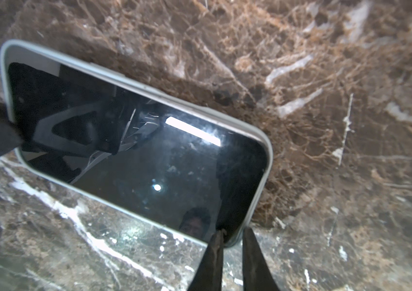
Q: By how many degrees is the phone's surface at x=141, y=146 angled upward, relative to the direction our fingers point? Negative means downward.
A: 14
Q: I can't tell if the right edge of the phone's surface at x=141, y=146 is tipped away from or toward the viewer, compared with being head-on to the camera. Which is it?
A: toward the viewer
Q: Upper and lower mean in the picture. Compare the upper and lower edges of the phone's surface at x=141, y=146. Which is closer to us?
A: the upper edge
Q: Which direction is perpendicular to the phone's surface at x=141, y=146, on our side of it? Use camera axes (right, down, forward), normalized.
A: (-0.27, 0.23, -0.93)
